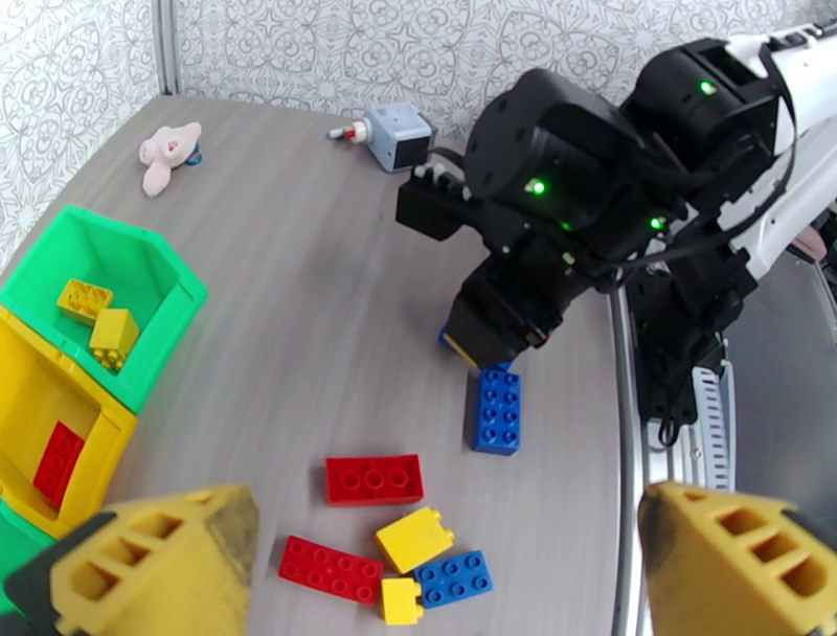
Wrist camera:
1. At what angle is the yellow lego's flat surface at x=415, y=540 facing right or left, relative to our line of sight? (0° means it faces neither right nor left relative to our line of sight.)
8° right
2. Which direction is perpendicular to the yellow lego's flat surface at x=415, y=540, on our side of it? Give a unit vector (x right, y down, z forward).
(0.16, -0.53, -0.84)
